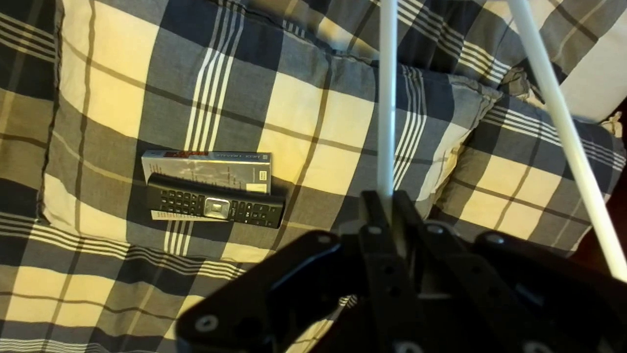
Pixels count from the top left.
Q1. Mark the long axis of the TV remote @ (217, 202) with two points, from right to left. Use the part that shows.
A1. (282, 213) and (145, 190)

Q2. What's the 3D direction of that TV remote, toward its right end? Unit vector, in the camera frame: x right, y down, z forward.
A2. (0.97, 0.19, 0.18)

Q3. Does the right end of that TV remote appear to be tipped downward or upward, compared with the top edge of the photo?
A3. Down.

